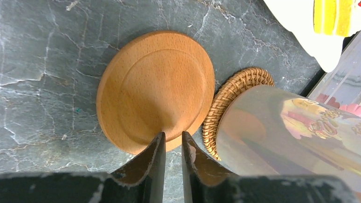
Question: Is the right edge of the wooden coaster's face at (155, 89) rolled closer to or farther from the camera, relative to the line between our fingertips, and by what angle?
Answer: farther by 31°

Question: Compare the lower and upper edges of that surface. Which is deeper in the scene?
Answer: lower

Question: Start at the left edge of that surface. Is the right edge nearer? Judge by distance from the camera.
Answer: nope

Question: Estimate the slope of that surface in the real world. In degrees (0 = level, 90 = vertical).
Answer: 1°

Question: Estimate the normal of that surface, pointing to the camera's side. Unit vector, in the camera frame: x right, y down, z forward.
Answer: x=0.53, y=0.35, z=-0.77

